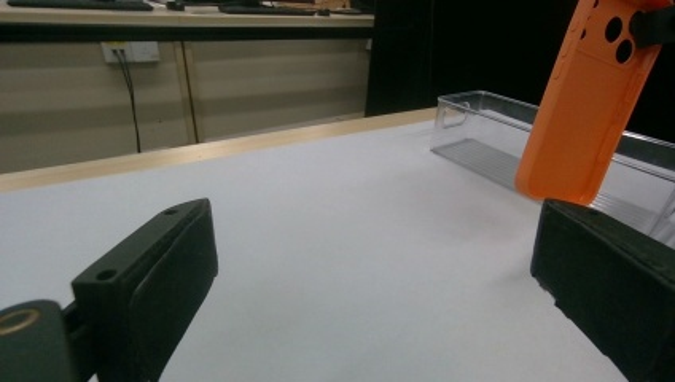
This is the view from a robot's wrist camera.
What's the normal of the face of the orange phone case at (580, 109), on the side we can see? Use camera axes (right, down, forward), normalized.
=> x=0.24, y=0.32, z=-0.92
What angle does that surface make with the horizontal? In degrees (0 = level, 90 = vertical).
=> 78 deg
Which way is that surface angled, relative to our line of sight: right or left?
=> Right
